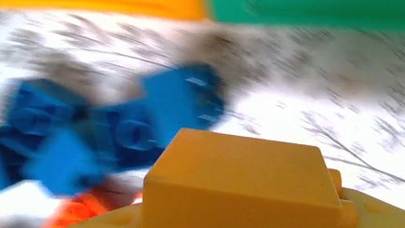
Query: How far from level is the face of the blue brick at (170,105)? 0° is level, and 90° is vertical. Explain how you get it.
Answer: Normal (right, down, forward): [-0.30, 0.16, -0.94]
Up: [-0.30, 0.19, -0.93]
Result: 2 deg
